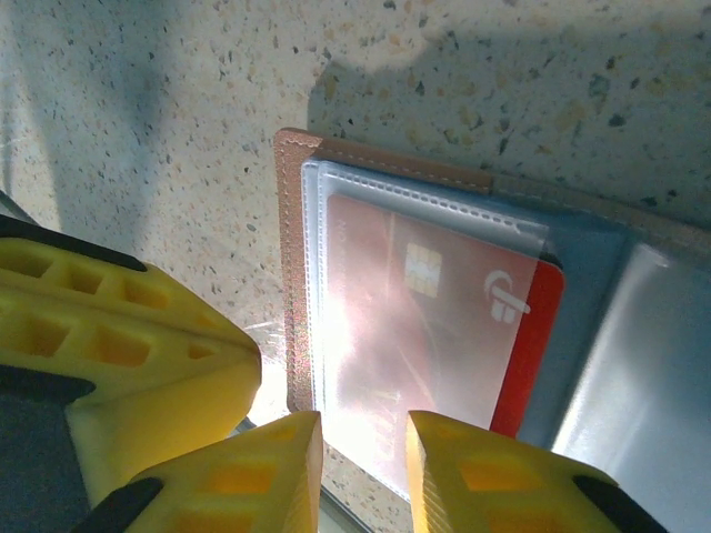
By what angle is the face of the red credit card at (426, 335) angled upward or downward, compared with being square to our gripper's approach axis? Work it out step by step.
Normal (right, down, forward): [-0.64, 0.36, -0.68]
Fingers: [0.01, -0.43, 0.90]
Result: 1° down.
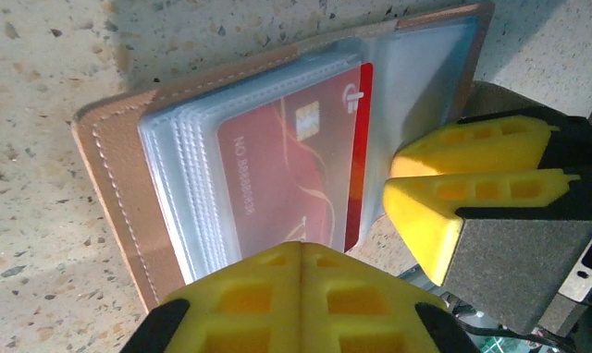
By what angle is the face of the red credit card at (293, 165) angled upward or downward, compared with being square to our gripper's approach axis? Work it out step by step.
Normal (right, down, forward): [0.69, 0.42, -0.59]
Fingers: [0.02, -0.56, 0.83]
Result: 2° down.
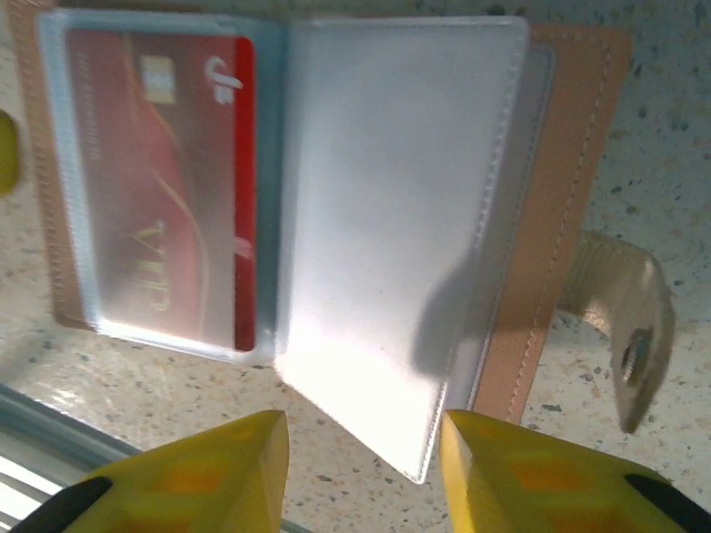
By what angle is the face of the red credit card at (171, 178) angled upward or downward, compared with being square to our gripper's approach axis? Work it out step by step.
Normal (right, down, forward): [-0.24, 0.30, -0.92]
Fingers: [0.01, -0.43, 0.90]
Result: 8° up.
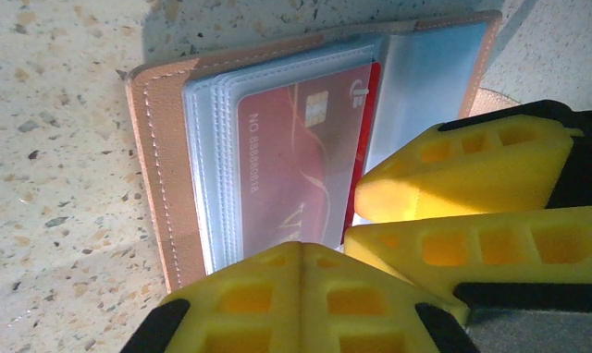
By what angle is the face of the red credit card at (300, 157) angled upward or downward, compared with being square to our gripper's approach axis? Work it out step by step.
Normal (right, down, forward): [0.60, 0.49, -0.63]
Fingers: [0.02, -0.56, 0.83]
Result: 4° down.
